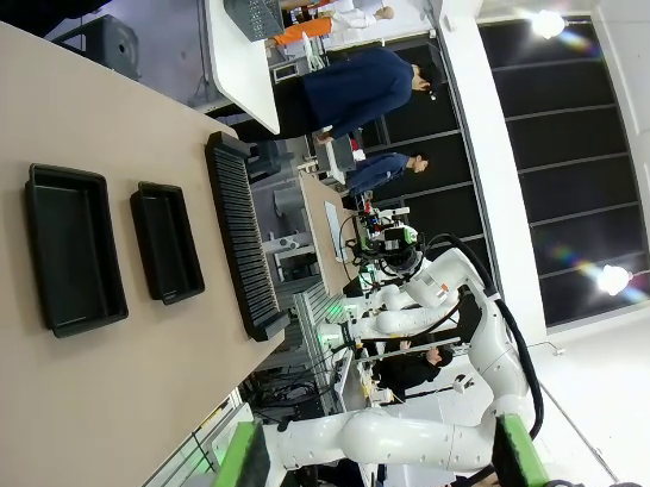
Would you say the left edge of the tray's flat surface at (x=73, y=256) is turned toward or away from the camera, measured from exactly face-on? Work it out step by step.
Normal (right, down, forward): x=0.96, y=-0.22, z=-0.20
Result: Toward the camera.
